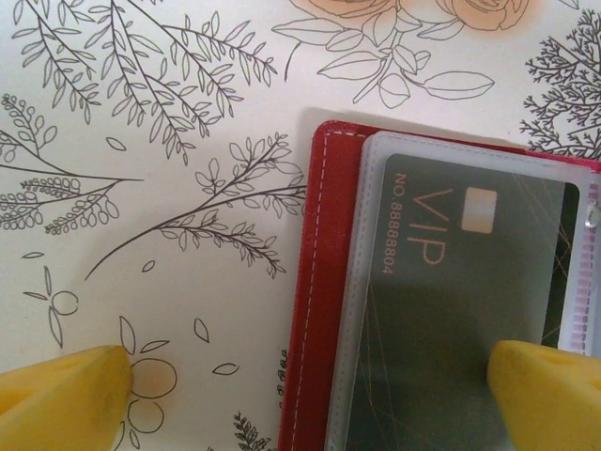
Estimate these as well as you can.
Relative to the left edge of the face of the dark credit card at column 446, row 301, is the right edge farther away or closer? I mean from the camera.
farther away

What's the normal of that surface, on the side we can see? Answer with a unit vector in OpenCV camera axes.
(0.08, 0.02, -1.00)

